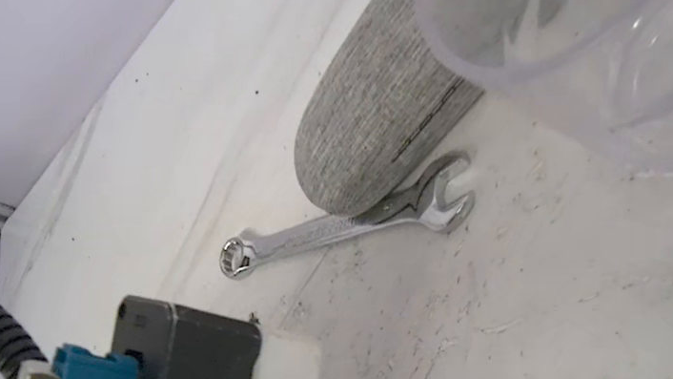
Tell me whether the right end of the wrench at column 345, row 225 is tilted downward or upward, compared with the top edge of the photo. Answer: Up
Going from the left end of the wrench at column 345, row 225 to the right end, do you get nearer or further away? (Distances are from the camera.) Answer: Nearer
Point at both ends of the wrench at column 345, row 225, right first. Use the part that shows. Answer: column 474, row 188 and column 218, row 262
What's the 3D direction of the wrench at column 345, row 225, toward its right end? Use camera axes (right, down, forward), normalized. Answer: [0.66, -0.21, -0.72]
